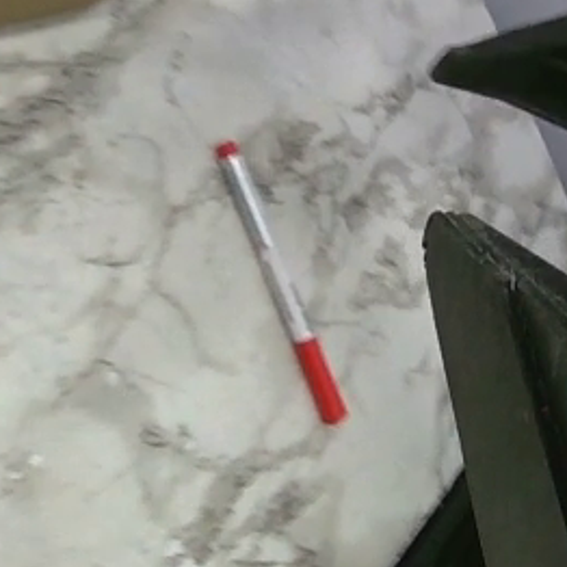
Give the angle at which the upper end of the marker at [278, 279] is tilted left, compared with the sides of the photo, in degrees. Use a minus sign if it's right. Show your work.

Ends: upper [222, 143]; lower [337, 422]
Result: 22

